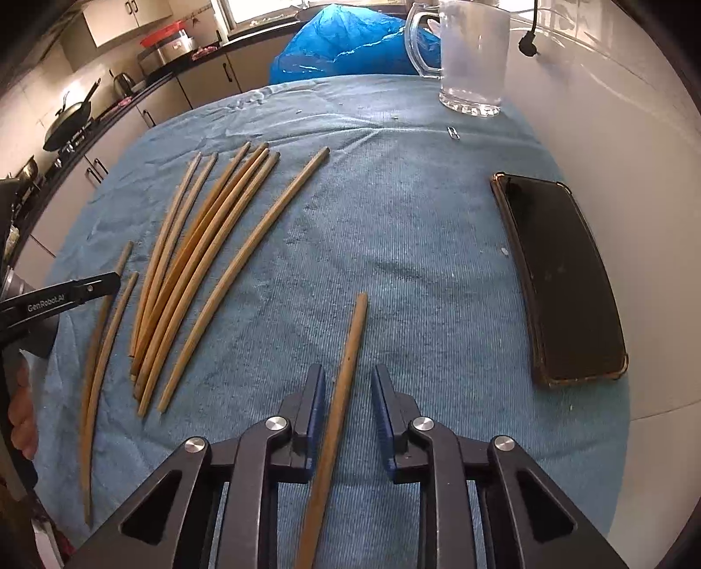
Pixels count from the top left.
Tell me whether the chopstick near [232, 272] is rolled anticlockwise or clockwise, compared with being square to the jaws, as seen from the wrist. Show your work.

Ends: upper [327, 147]; lower [159, 411]
Axis, lower to upper (right, down, forward): (0.40, -0.82, 0.40)
Fingers: (-0.02, -0.19, 0.98)
Result: clockwise

